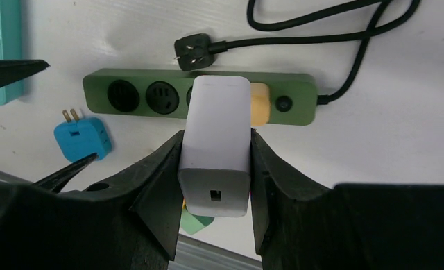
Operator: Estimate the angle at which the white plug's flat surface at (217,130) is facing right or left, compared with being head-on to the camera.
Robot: 0°
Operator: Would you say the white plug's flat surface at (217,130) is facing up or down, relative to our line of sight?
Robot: up
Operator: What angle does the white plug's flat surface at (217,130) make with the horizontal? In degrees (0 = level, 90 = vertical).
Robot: 63°
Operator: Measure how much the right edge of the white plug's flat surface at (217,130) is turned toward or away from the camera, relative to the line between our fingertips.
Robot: 2° away from the camera
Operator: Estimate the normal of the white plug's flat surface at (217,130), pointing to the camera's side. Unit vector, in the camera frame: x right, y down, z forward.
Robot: x=0.01, y=-0.56, z=-0.83
